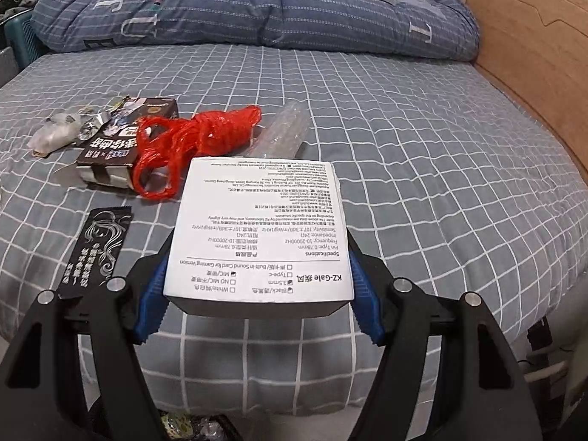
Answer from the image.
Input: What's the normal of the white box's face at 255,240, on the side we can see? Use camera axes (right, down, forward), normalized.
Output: x=0.17, y=-0.50, z=-0.85
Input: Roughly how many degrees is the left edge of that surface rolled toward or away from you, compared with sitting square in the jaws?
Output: 4° toward
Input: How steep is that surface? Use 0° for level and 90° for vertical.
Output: 7°
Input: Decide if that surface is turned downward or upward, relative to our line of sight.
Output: Up
